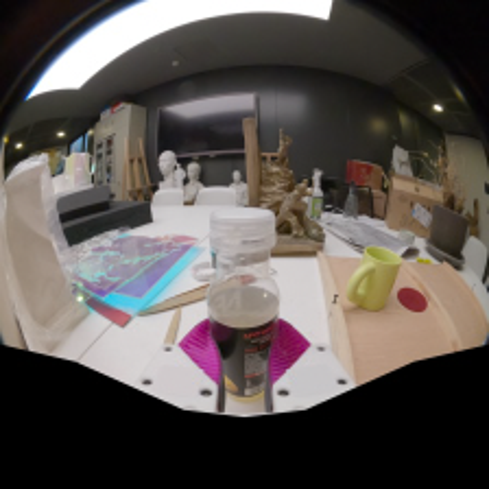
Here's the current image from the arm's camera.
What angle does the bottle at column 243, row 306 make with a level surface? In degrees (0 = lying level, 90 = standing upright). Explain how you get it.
Ends: upper column 240, row 208; lower column 247, row 400
Axis, lower to upper (right, down, forward): (-0.03, -0.98, -0.21)
Up: (0.00, -0.93, -0.37)
Result: 80 deg
